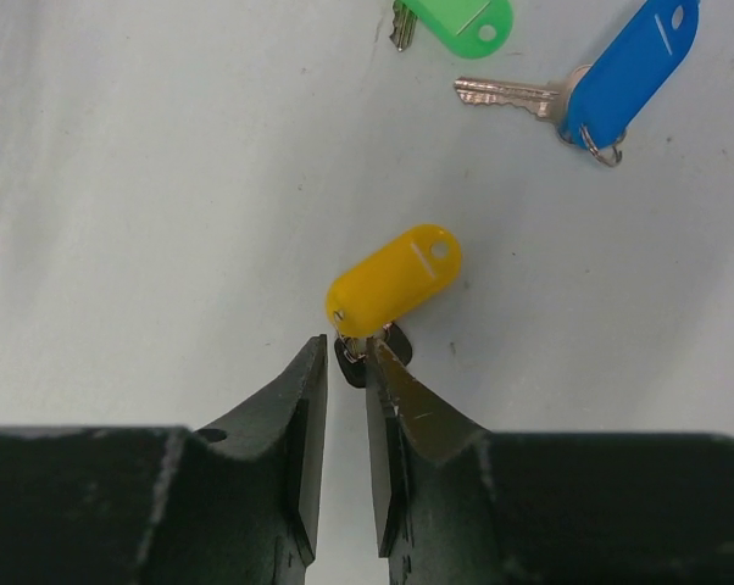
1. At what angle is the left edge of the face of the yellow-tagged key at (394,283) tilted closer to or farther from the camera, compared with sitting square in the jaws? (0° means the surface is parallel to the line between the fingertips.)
farther from the camera by 13 degrees
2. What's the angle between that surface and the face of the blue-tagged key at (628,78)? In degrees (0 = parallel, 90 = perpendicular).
37 degrees
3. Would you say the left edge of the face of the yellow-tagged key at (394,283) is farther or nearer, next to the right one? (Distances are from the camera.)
farther
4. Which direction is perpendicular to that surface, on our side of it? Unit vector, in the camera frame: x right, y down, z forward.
(-0.20, -0.06, -0.98)
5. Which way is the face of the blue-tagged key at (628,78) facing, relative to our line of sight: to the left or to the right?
to the right
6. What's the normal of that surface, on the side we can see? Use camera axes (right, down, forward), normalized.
(0.31, 0.30, -0.90)
